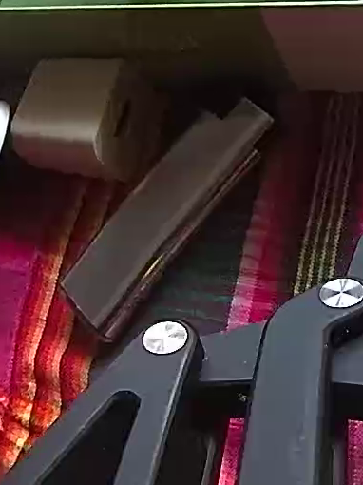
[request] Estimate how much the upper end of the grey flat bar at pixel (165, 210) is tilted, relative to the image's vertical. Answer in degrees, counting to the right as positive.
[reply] 38
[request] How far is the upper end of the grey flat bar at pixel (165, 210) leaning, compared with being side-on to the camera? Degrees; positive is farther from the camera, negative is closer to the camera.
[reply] -2
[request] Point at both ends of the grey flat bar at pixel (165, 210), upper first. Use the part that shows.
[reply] (255, 101) and (82, 321)
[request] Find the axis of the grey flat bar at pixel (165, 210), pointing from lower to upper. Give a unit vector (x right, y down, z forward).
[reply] [0.63, -0.77, -0.05]
